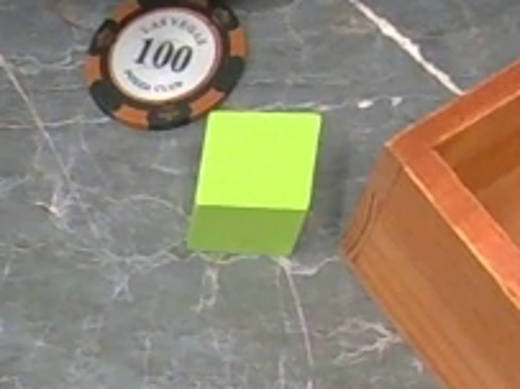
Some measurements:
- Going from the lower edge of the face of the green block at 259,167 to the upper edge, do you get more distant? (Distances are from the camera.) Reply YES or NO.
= YES
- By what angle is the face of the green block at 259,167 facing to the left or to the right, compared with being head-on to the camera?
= right by 3 degrees
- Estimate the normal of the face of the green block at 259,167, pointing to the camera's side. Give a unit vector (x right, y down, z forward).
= x=0.06, y=-0.47, z=-0.88
